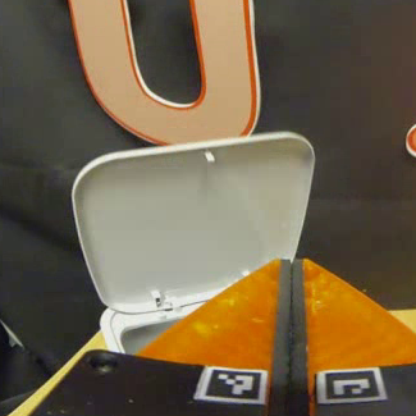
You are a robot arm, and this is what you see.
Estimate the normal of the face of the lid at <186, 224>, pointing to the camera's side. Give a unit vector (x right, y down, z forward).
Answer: x=0.40, y=0.55, z=-0.73
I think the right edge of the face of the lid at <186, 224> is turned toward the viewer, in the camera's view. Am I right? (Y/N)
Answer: N
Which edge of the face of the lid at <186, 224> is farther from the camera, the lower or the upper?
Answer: Lower.
